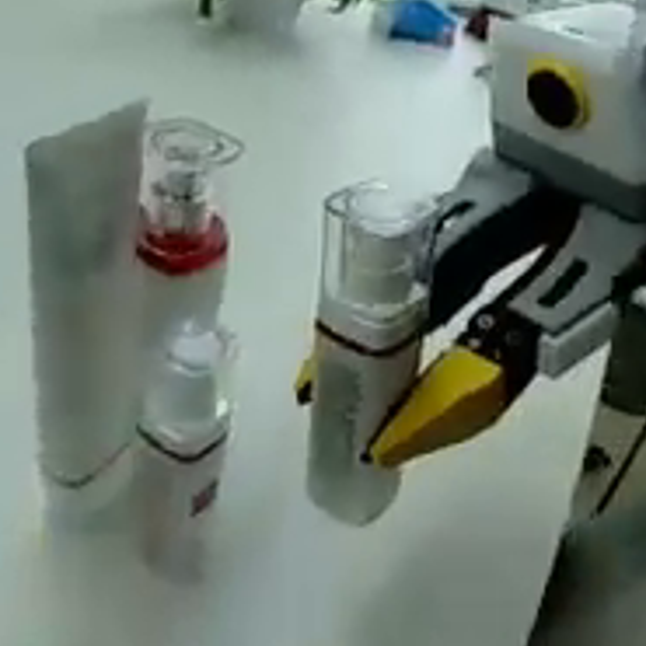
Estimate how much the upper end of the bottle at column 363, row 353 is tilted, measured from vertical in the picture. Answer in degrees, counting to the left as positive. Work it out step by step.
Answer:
Ends: upper column 389, row 184; lower column 335, row 520
Result: -9
